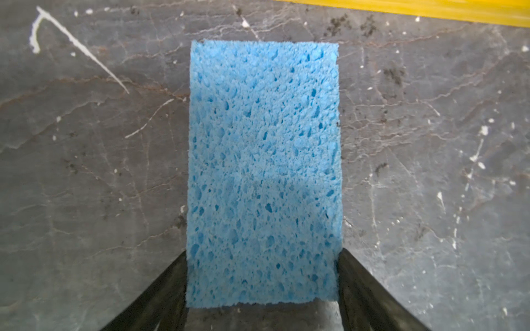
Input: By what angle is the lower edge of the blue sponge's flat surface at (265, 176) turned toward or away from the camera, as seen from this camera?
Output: 0 degrees
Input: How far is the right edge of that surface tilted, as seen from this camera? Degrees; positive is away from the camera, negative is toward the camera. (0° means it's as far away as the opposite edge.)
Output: 3
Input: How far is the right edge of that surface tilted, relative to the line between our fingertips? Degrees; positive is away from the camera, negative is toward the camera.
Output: 2
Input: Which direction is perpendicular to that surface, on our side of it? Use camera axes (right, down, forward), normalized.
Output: (0.05, -0.06, -1.00)
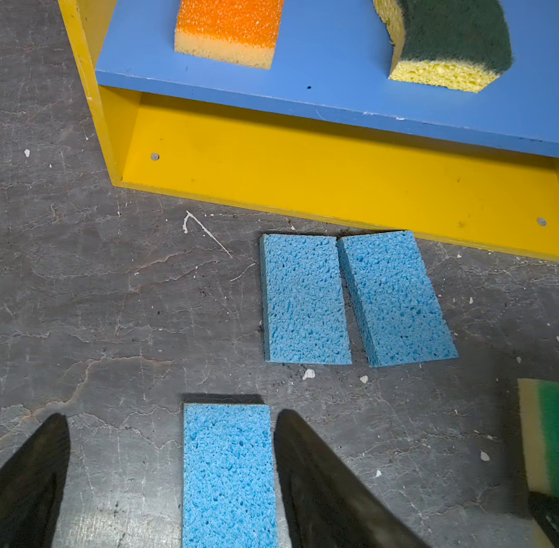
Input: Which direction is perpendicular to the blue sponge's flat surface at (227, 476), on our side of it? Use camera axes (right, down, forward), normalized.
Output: (0.32, -0.30, -0.90)
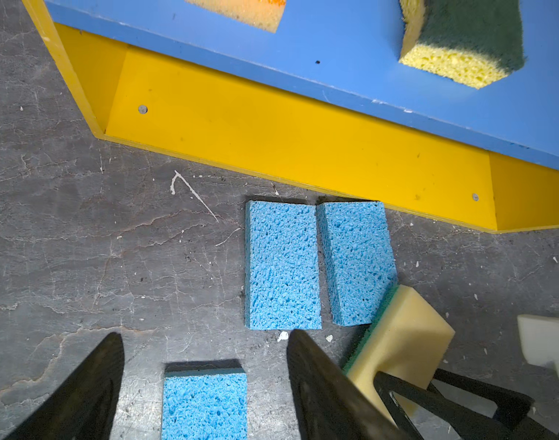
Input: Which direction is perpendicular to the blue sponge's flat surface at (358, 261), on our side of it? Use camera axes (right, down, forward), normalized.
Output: (0.44, -0.18, -0.88)
